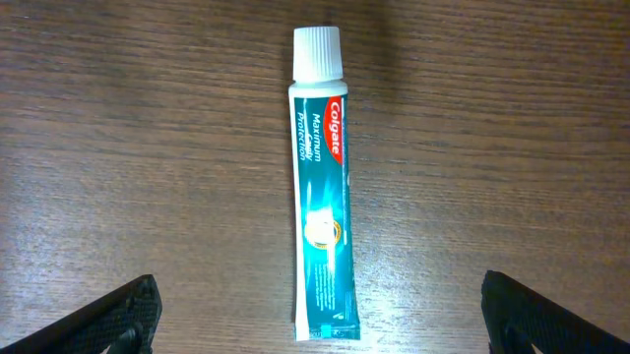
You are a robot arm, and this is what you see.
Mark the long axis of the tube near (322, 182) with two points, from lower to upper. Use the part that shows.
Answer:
(329, 340) and (314, 27)
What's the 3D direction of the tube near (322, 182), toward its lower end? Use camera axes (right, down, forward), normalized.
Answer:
x=0.05, y=0.93, z=0.36
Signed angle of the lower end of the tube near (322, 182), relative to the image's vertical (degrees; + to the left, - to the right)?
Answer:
-3
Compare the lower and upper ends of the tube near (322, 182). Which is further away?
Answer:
lower
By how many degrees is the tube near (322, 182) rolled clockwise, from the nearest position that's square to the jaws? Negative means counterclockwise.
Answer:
-3
